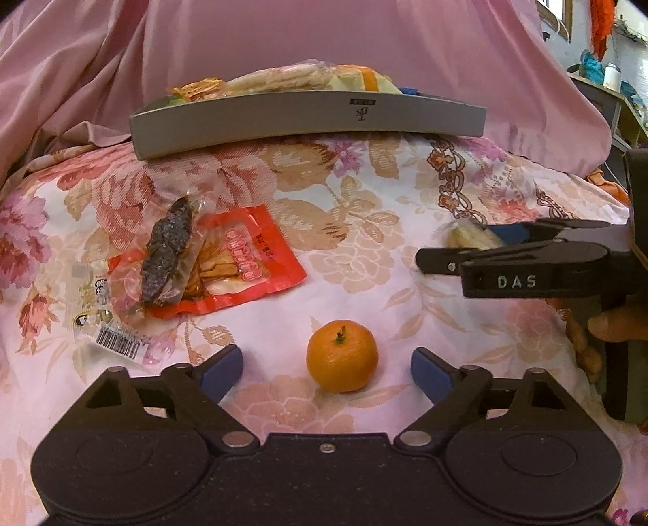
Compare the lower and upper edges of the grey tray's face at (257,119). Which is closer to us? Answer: the upper edge
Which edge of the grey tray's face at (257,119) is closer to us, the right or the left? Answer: the left edge
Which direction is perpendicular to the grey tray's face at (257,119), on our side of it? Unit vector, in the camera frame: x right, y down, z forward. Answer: x=0.35, y=0.65, z=-0.67
